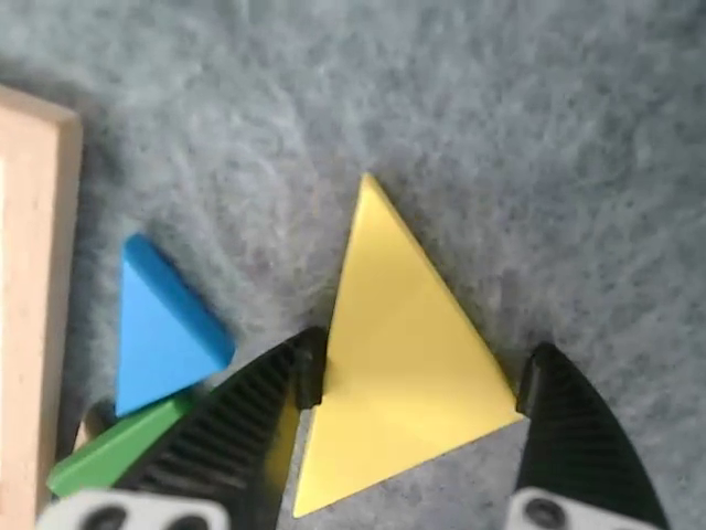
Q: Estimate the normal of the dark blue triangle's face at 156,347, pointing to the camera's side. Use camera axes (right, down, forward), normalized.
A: x=-0.08, y=0.47, z=-0.88
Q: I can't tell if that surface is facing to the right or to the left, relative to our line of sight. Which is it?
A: left
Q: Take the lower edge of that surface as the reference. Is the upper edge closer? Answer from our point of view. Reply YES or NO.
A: YES
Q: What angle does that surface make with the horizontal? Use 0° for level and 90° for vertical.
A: 2 deg
